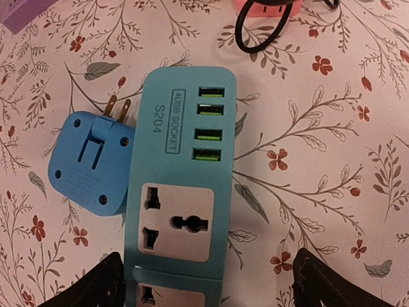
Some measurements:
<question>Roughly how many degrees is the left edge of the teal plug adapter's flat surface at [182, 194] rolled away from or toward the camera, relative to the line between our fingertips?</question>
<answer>away by 5°</answer>
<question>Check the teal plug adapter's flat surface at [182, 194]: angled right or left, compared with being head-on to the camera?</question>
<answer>left</answer>
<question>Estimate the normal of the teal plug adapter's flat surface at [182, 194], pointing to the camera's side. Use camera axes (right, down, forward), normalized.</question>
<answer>x=-0.09, y=-0.18, z=-0.98</answer>
